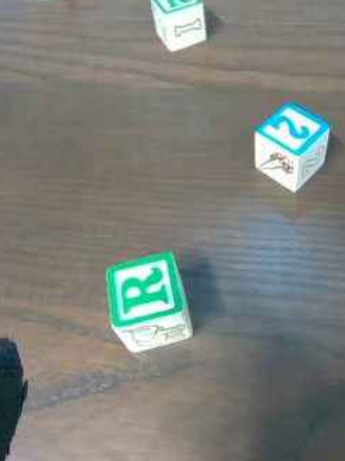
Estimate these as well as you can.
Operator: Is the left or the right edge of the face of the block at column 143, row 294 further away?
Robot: Left.
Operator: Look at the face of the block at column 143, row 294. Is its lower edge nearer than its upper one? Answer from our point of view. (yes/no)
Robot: Yes.
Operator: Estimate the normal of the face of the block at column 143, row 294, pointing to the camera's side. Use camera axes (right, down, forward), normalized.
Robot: [-0.17, -0.52, -0.84]
